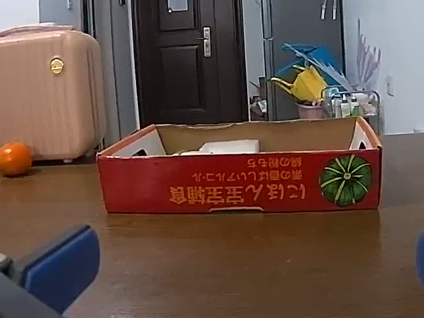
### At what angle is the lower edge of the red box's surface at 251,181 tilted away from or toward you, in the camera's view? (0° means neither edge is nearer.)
away from me by 19°

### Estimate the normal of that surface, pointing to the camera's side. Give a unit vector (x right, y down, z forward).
[-0.20, 0.27, -0.94]

